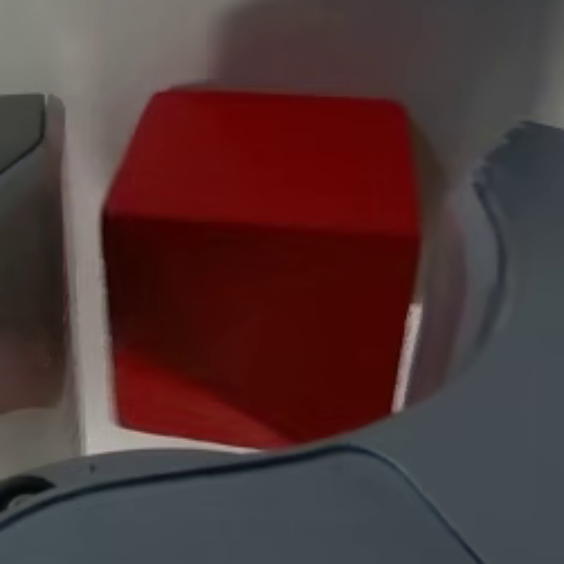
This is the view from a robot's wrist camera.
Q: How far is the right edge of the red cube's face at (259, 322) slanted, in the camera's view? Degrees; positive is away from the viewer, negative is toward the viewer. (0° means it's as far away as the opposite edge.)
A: -6
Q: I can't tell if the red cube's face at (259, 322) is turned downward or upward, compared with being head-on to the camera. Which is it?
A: Down.
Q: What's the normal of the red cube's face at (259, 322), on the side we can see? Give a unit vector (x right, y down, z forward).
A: x=-0.06, y=0.51, z=-0.86
